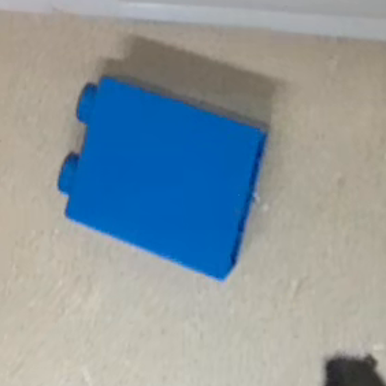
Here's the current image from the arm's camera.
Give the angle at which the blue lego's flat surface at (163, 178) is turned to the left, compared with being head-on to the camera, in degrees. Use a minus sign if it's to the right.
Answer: 14
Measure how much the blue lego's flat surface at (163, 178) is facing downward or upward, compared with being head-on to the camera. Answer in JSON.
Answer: {"direction": "down", "degrees": 6}
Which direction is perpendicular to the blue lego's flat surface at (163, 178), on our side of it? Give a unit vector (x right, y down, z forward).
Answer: (-0.21, 0.12, -0.97)
